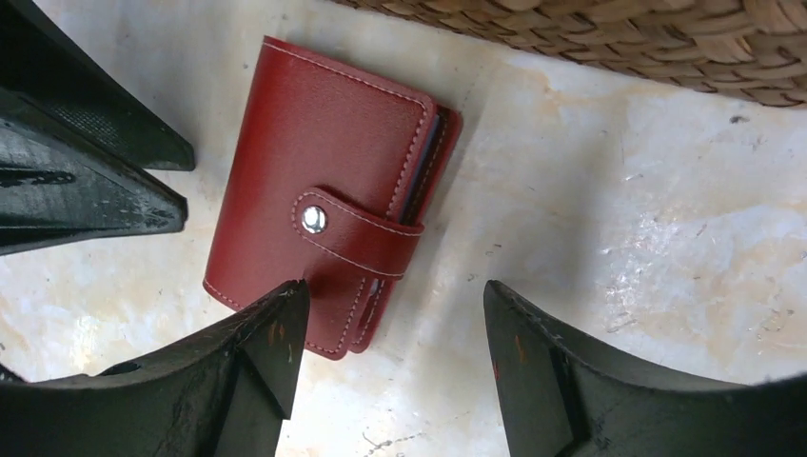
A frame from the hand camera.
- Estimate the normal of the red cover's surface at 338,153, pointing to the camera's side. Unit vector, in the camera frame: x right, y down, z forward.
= x=-0.28, y=0.19, z=-0.94
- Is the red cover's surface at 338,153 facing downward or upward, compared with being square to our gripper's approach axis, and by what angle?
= 38 deg up.
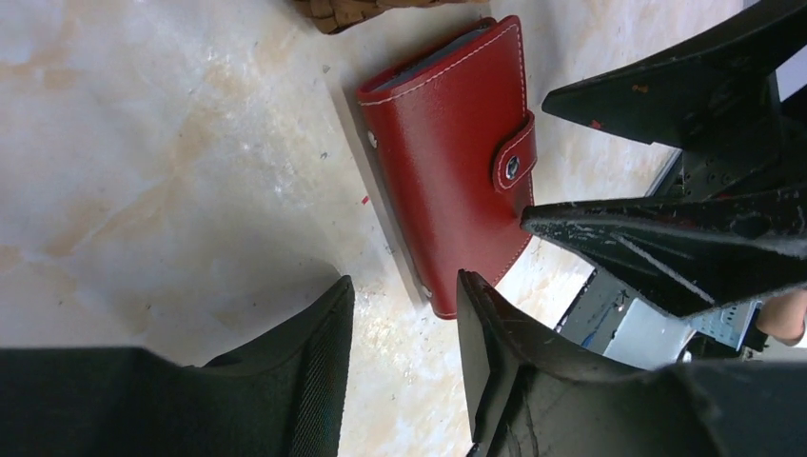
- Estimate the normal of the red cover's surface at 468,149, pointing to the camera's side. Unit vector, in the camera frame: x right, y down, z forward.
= x=0.64, y=0.30, z=-0.71
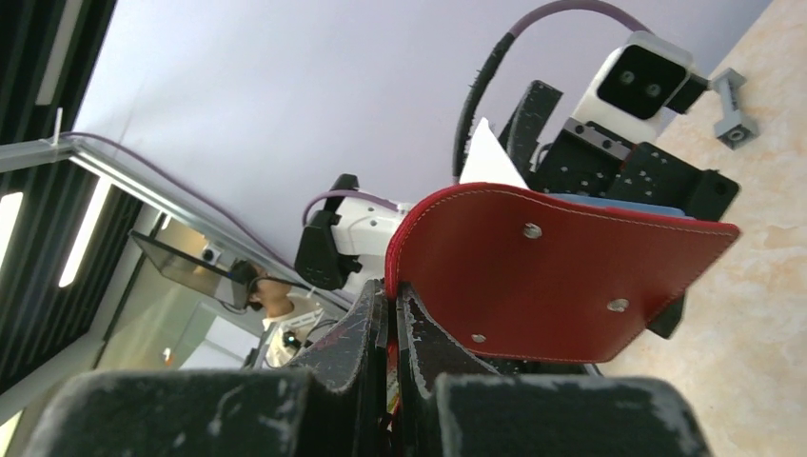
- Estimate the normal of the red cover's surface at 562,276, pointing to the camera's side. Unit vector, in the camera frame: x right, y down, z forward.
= x=0.03, y=0.62, z=-0.79
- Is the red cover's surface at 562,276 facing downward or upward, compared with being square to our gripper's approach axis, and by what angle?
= 11 deg up.
